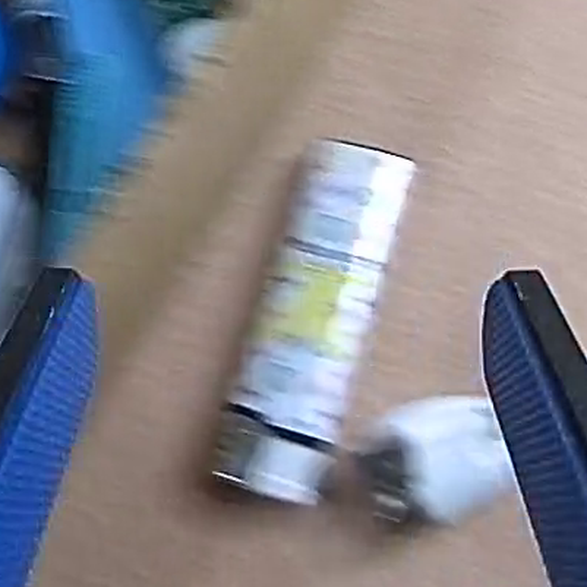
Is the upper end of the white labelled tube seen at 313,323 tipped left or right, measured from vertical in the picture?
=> Right.
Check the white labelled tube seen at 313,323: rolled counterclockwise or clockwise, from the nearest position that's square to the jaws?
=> Clockwise.
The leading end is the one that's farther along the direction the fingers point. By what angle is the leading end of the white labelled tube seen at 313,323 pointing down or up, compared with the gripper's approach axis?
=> Up by 49°.
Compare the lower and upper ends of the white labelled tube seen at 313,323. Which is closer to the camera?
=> The lower end.
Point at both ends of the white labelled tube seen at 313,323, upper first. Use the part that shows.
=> 364,145 and 259,499
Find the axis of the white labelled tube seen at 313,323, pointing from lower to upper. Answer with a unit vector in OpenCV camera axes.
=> (0.28, -0.94, 0.20)
